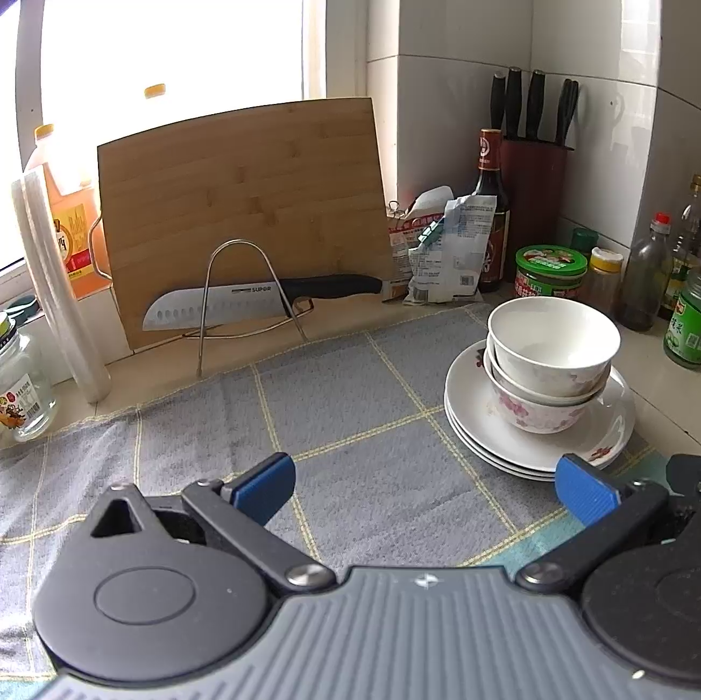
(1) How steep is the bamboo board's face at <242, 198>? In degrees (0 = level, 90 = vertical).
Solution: 71 degrees
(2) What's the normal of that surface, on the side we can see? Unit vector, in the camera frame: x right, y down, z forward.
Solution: (0.32, 0.22, -0.92)
